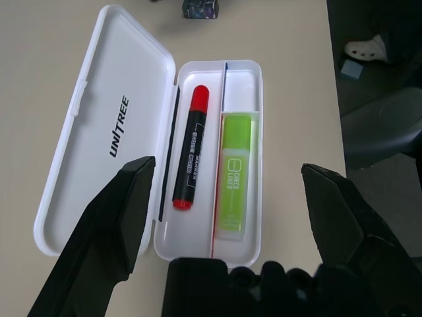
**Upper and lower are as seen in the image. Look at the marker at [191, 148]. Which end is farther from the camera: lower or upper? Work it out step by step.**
Ends: upper [203, 85]; lower [180, 209]
Axis, lower to upper (right, down, forward): x=0.14, y=-0.92, z=0.36
Result: Upper

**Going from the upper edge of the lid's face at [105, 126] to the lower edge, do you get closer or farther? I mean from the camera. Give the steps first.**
Normal (right, down, forward): x=0.85, y=-0.11, z=-0.52
Result: Closer

